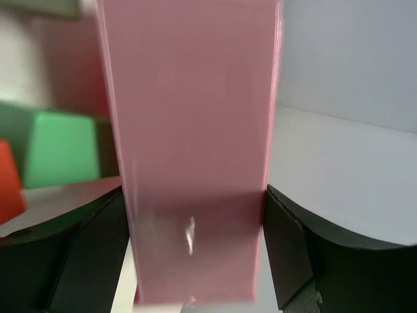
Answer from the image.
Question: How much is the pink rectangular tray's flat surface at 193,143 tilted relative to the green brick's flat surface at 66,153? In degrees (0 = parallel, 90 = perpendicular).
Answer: 58°.

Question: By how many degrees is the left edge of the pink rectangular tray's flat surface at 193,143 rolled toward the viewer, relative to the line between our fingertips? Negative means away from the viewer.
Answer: 6

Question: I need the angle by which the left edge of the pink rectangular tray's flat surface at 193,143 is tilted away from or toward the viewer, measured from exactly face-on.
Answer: 2° toward.

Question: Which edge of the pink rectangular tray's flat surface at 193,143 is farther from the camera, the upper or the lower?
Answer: Lower.

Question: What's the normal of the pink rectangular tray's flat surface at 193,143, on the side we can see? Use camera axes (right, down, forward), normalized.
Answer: x=0.09, y=0.34, z=-0.94

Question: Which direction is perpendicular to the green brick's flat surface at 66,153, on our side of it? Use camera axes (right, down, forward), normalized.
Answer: x=0.88, y=0.28, z=-0.39

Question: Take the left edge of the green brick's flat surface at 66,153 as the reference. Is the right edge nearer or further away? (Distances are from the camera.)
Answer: Further away.

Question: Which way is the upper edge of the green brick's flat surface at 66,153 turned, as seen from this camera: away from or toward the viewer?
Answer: Toward.

